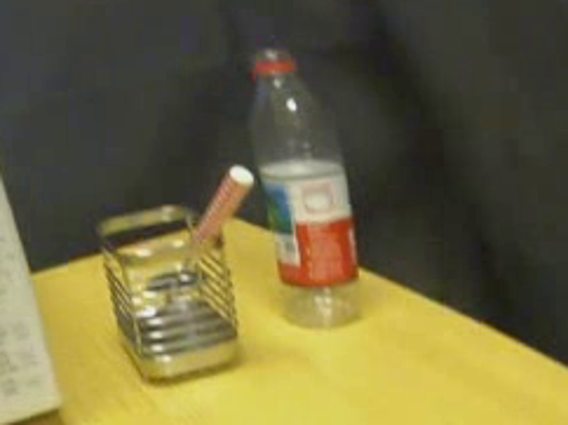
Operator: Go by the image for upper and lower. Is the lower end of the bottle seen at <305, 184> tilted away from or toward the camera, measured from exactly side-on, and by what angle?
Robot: 6° away
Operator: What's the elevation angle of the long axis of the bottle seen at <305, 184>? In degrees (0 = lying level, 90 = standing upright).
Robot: 79°
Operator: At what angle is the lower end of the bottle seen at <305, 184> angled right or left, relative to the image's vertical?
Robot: 13° right
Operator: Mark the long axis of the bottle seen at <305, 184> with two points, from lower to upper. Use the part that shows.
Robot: <329, 324> and <267, 48>
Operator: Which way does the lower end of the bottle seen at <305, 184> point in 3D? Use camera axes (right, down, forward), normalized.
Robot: x=0.14, y=0.98, z=0.14
